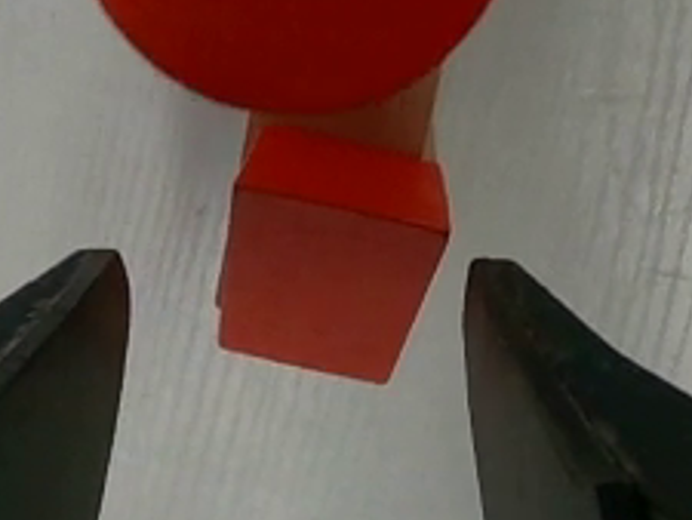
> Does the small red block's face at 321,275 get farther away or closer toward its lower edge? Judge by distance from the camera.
farther away
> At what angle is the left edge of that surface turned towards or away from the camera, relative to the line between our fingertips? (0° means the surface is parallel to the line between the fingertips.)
3 degrees away
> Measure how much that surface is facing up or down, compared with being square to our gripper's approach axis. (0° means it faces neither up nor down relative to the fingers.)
6 degrees up
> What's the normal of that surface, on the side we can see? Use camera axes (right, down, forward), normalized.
[-0.05, 0.76, -0.65]
